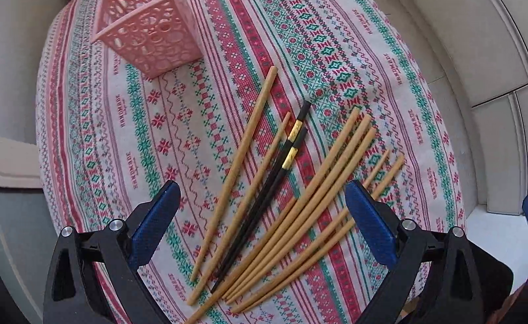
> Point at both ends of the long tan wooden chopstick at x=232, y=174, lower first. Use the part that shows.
x=192, y=281 and x=276, y=66
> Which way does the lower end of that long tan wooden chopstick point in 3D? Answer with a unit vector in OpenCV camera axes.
[-0.36, 0.93, 0.02]
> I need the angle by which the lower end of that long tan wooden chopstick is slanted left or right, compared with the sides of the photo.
left by 21°
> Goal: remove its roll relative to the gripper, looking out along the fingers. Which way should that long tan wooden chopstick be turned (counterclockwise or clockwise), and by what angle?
turn it counterclockwise by 23°
